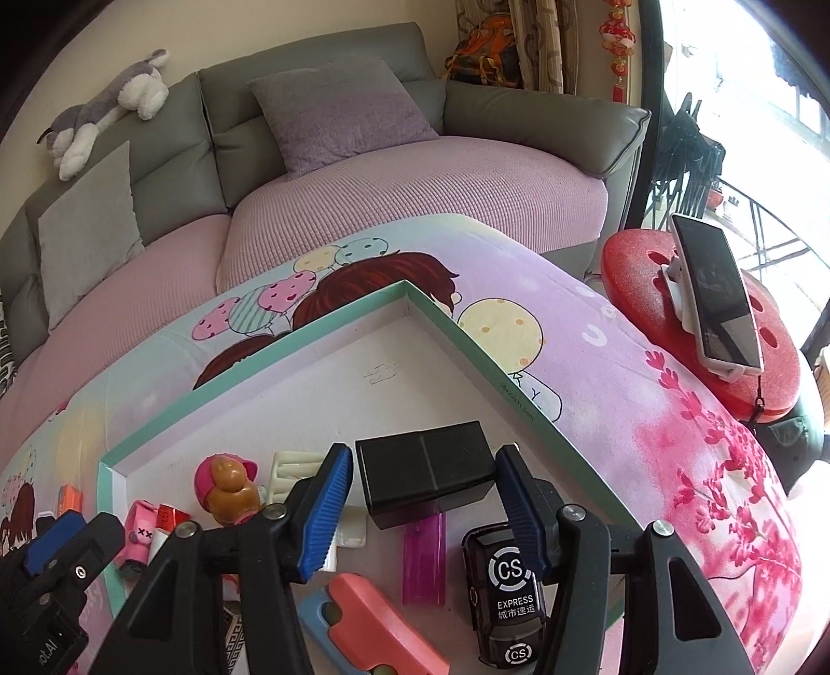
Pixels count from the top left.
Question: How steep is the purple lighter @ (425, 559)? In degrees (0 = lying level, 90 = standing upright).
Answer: 3 deg.

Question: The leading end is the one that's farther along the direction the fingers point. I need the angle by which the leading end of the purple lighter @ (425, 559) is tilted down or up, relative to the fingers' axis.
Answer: 39 deg up.

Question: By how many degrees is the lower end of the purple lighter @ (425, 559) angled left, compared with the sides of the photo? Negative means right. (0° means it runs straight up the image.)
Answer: 1

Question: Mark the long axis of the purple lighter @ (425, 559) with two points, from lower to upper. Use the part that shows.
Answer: (424, 605) and (426, 513)

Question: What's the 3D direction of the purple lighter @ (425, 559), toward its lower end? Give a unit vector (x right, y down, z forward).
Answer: (-0.04, 0.75, -0.65)

